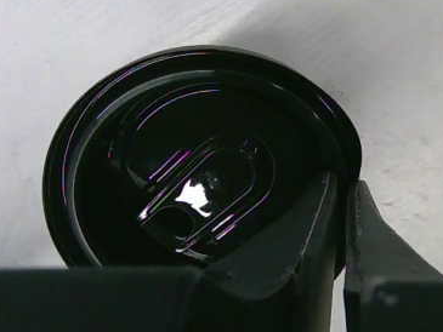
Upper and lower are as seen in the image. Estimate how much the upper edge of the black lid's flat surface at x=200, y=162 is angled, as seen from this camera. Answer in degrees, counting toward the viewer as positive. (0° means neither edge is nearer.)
21
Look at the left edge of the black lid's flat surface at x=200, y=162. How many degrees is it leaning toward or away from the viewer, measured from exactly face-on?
3 degrees away
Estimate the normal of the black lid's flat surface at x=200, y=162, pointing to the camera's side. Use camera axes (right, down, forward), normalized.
(-0.01, 0.37, -0.93)
